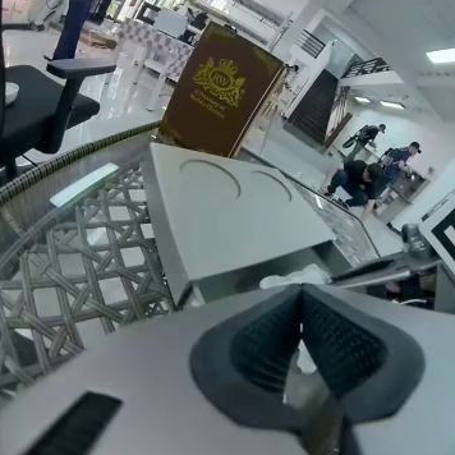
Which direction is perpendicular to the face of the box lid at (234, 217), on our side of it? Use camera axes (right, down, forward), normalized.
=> [0.40, -0.63, -0.66]
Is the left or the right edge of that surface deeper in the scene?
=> the right edge
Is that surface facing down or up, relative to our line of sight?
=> up
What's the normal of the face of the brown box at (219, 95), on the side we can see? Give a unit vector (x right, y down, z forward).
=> [-0.32, 0.56, -0.76]
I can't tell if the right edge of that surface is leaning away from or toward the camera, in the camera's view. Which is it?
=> toward the camera
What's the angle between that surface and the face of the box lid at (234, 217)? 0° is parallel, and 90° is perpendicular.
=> 89 degrees
